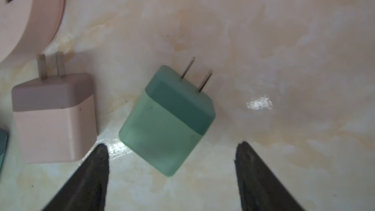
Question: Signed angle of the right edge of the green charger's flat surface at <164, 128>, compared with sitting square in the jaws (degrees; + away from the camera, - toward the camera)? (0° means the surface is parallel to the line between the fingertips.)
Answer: -6

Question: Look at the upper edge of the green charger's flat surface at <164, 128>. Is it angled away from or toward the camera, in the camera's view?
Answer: toward

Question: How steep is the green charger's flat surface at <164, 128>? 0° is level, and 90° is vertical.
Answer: 1°

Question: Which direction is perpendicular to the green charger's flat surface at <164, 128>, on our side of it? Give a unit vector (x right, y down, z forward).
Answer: [-0.01, 0.36, -0.93]

